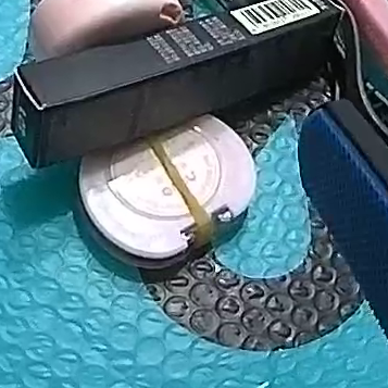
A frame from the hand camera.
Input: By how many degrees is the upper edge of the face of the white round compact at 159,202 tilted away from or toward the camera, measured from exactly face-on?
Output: away from the camera by 26°
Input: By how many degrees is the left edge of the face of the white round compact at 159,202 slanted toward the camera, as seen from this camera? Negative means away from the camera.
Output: 10
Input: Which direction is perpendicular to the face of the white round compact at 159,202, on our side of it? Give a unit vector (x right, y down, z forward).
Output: (0.19, -0.44, -0.88)
